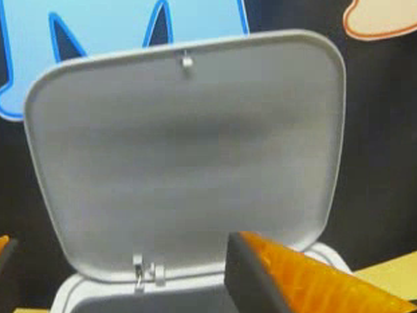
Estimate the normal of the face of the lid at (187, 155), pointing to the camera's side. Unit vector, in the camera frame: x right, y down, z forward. (0.20, 0.50, -0.84)
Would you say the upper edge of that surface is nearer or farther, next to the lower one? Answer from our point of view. Nearer.
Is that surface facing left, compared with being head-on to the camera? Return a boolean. False
